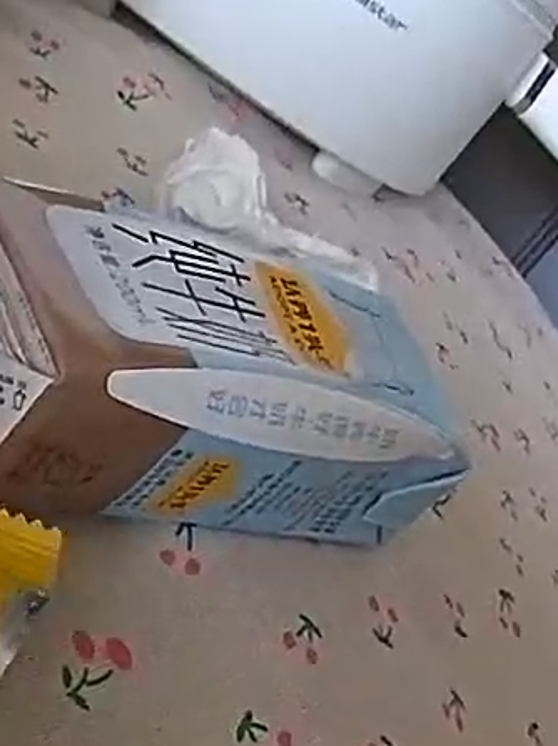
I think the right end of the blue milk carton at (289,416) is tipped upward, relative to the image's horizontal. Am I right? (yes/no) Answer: no
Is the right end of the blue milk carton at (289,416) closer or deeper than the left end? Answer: deeper
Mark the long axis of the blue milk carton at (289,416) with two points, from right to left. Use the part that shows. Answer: (466,454) and (108,387)
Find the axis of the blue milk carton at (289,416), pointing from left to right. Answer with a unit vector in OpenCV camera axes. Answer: (0.66, 0.10, 0.74)
